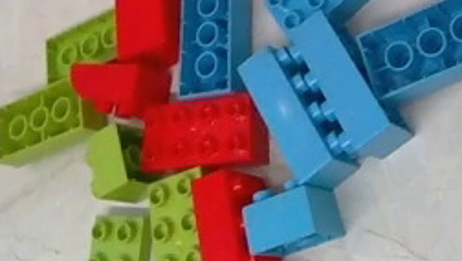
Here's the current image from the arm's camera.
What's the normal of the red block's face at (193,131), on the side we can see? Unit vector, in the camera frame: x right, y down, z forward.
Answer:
x=-0.49, y=-0.18, z=-0.85
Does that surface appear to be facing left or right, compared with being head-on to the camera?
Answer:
left
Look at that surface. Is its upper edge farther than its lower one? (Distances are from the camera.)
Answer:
yes
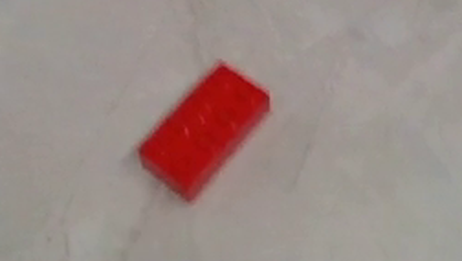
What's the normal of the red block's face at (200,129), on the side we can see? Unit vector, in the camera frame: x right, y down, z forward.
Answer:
x=0.00, y=-0.45, z=-0.89
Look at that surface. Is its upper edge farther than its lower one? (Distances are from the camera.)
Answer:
yes
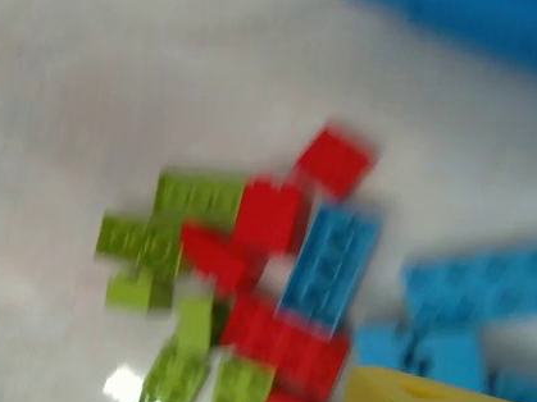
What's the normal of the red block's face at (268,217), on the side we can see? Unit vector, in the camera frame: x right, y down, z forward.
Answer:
x=-0.29, y=-0.22, z=-0.93
